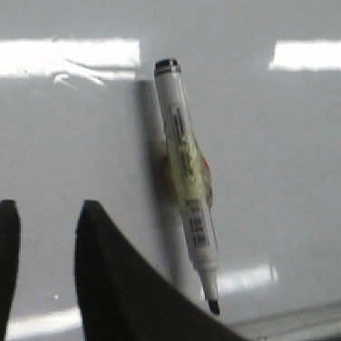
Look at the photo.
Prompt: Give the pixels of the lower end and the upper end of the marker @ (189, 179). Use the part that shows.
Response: (216, 314) and (166, 59)

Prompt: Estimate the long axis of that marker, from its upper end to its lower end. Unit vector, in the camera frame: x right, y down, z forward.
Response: x=0.16, y=0.98, z=0.07

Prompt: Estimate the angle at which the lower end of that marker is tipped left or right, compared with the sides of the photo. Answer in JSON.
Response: {"direction": "right", "degrees": 11}

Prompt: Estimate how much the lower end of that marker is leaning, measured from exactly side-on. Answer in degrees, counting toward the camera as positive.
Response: -6

